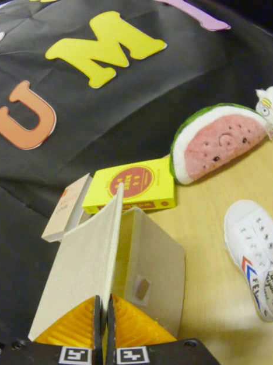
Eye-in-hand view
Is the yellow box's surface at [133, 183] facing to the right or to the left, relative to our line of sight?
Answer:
to the left
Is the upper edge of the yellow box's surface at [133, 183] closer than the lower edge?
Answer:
no
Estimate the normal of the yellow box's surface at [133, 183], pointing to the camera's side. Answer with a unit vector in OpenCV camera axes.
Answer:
[-0.37, -0.67, -0.64]
